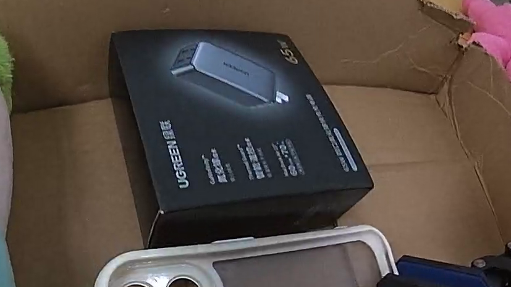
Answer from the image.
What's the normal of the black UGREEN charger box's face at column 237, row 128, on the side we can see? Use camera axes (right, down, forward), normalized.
[0.34, -0.58, -0.74]
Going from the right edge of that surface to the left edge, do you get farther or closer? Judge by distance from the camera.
Closer.
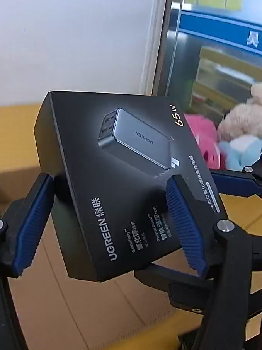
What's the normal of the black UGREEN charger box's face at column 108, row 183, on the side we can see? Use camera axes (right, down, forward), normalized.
[0.47, -0.31, -0.82]
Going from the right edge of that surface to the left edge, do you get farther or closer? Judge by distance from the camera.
Closer.
